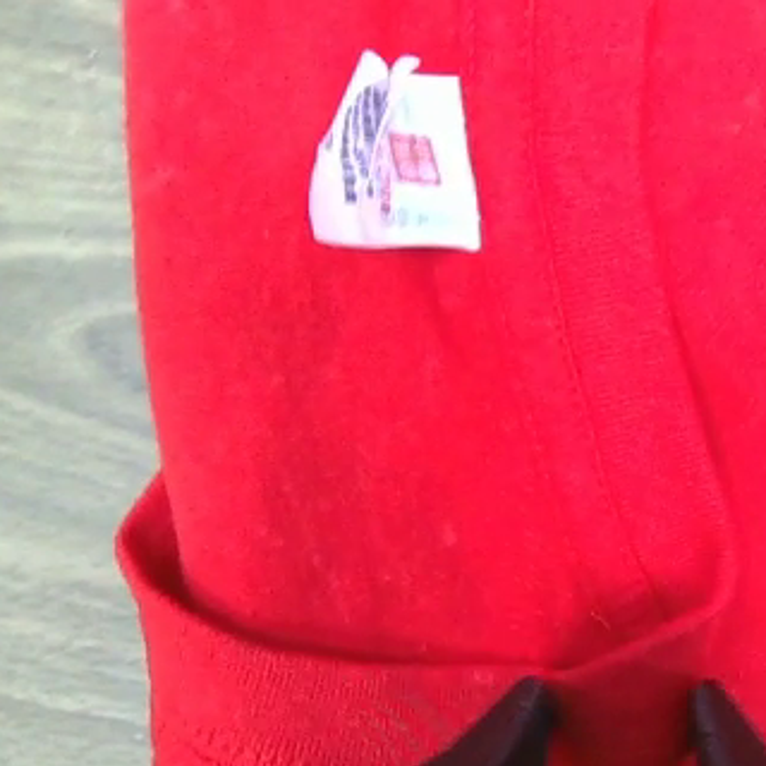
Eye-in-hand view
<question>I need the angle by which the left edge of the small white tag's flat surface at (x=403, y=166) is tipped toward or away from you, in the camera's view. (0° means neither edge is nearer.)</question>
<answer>Away by 16°</answer>
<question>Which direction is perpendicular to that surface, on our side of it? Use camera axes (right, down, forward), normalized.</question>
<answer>(-0.31, 0.00, -0.95)</answer>
